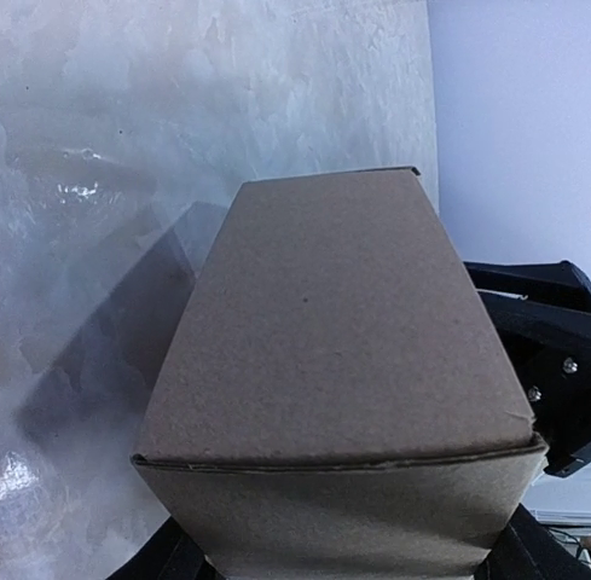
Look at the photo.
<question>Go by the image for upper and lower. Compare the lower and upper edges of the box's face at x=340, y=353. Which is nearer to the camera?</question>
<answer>lower</answer>
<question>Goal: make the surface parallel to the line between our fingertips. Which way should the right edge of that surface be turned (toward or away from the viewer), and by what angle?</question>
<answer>turn it 2 degrees away from the viewer</answer>
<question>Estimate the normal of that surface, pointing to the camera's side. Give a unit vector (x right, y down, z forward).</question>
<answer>(-0.12, -0.80, -0.59)</answer>
